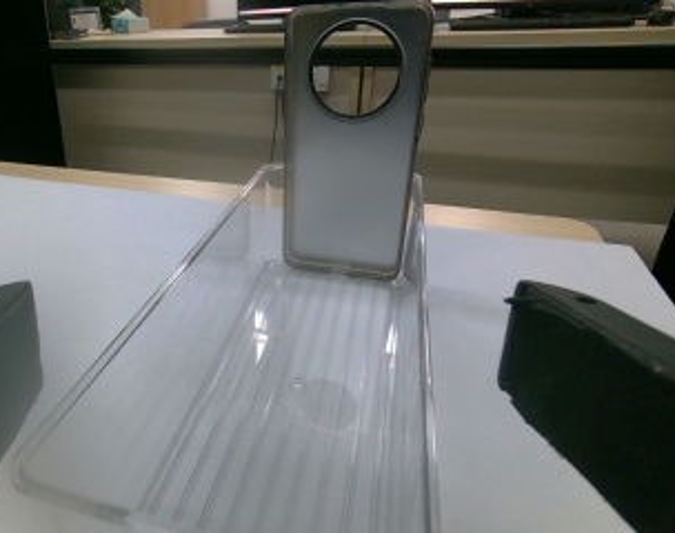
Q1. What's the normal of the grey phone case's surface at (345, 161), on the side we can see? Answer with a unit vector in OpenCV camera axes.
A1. (-0.15, 0.47, -0.87)

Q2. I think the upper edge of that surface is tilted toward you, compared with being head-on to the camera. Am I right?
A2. Yes.

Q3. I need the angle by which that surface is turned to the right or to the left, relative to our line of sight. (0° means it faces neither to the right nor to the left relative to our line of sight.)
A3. 7° left.

